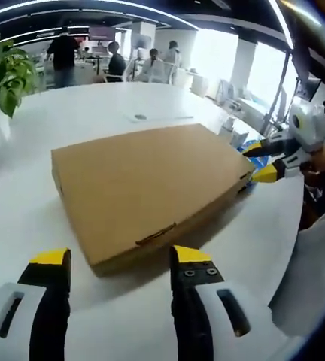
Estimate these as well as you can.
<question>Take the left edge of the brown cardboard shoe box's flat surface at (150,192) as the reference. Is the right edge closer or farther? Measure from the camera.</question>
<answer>Farther.</answer>
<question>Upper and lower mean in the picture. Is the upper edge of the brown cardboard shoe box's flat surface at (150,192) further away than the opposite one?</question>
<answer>Yes.</answer>
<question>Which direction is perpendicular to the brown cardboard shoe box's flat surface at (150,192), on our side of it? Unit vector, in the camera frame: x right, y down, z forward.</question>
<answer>x=0.24, y=-0.69, z=-0.68</answer>
